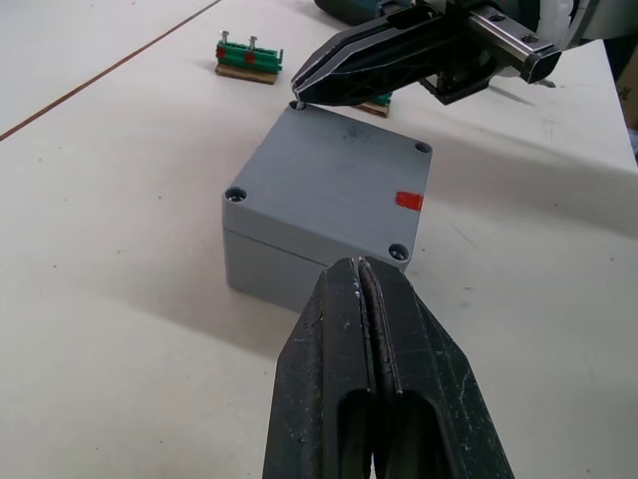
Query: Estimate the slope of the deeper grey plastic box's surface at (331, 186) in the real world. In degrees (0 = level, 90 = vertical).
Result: 1°
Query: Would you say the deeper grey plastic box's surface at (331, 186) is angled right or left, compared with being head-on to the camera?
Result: Right
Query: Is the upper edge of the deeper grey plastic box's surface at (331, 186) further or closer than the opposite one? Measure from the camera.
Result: Further
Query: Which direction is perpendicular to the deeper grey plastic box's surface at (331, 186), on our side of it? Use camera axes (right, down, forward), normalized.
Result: x=0.18, y=-0.62, z=-0.77
